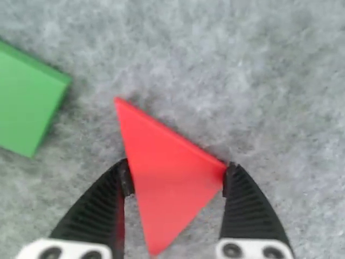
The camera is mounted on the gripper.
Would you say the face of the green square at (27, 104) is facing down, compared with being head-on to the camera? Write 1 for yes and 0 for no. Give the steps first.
Normal (right, down, forward): x=0.12, y=0.45, z=-0.88
Result: 1

